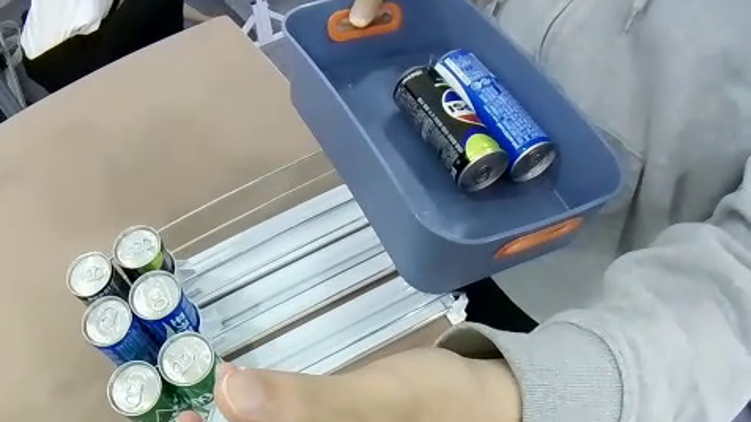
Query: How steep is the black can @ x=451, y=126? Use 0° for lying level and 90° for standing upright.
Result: 1°
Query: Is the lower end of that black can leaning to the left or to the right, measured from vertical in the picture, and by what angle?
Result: to the right by 39°
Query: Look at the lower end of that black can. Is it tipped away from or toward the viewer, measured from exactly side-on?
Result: toward the viewer
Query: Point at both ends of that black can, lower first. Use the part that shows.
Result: x=493, y=181 and x=405, y=73
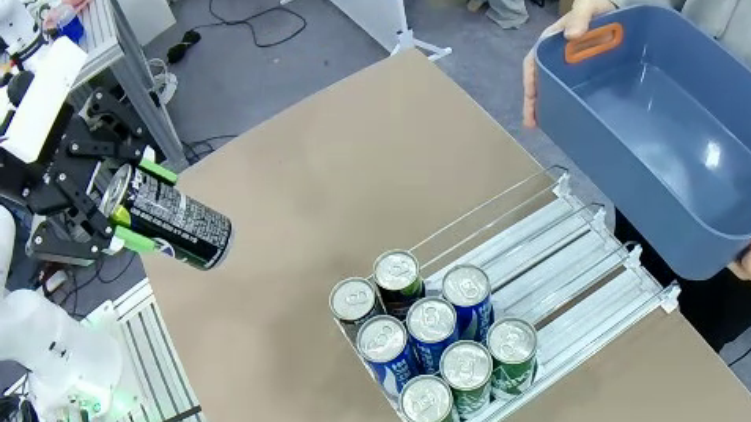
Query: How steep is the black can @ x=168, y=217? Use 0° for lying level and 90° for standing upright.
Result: 63°
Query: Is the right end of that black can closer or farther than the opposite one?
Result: farther
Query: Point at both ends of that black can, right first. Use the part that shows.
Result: x=227, y=253 and x=110, y=182
